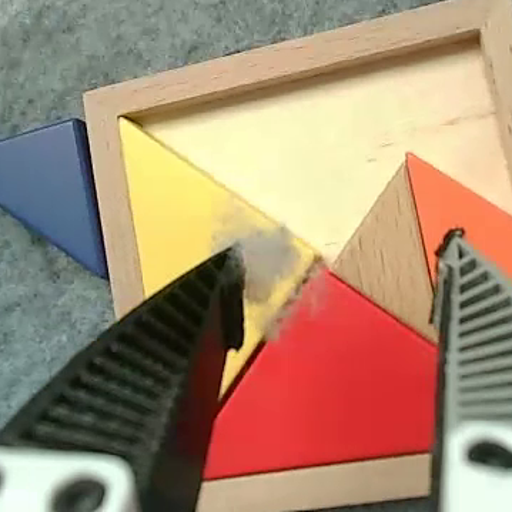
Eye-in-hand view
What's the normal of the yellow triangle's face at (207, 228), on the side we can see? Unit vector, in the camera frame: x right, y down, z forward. [-0.25, 0.03, -0.97]
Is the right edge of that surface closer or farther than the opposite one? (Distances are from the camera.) closer
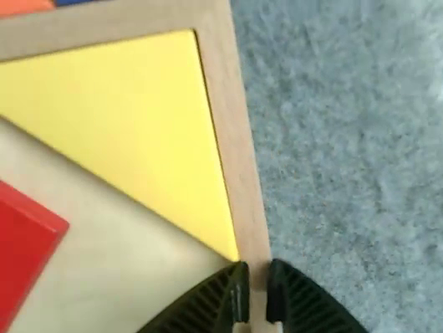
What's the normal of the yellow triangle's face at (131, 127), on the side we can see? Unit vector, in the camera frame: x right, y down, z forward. [-0.06, 0.22, -0.97]
